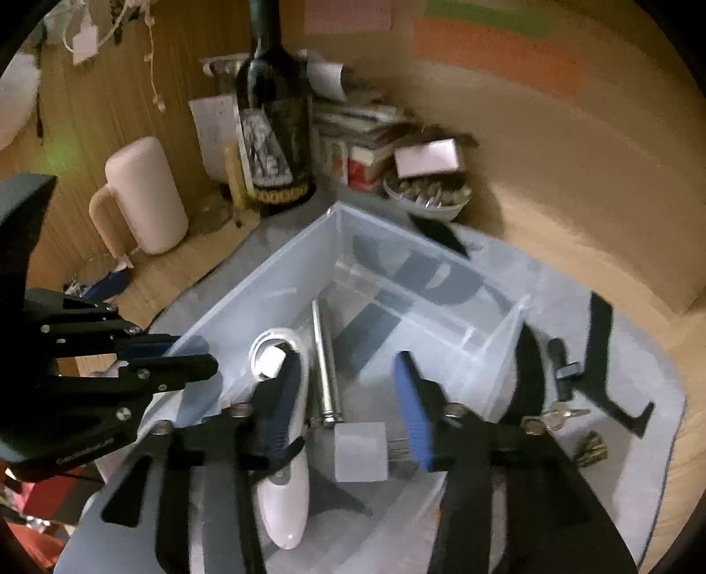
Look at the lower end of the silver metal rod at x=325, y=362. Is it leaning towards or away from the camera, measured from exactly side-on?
towards

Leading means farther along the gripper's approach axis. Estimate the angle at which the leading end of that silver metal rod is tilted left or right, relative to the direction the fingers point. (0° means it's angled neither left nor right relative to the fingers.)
11 degrees left

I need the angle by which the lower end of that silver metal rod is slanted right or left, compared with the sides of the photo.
7 degrees right

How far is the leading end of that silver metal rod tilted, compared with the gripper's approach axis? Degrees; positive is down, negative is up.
-35

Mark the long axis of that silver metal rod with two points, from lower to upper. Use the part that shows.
x=334, y=425 and x=318, y=298

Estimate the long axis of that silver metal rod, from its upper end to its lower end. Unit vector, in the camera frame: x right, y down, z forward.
(0.17, 0.74, -0.65)

